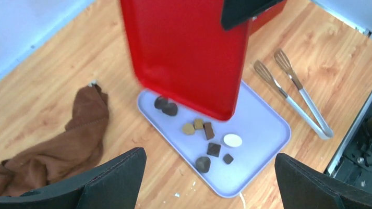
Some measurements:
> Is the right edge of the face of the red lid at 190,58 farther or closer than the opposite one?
Closer
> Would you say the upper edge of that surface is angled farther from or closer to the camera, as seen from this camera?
Closer to the camera
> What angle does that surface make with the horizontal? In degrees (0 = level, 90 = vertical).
65°
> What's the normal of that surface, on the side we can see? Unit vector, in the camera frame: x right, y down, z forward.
x=-0.54, y=0.55, z=-0.64
